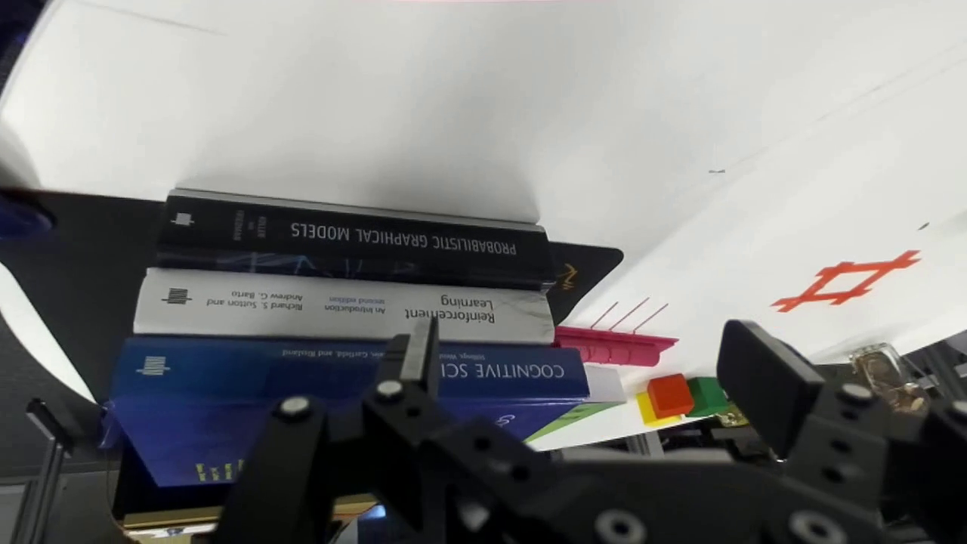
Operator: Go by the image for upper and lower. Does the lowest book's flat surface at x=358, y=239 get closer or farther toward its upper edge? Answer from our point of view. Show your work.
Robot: Normal (right, down, forward): (0.36, -0.47, -0.81)
Result: Farther
